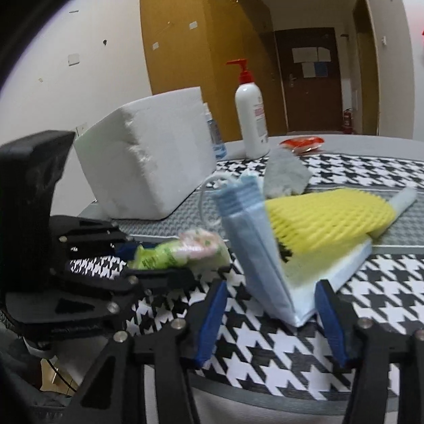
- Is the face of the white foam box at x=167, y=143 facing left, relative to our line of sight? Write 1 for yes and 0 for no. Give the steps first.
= Normal (right, down, forward): [0.84, 0.03, -0.54]
Result: 0
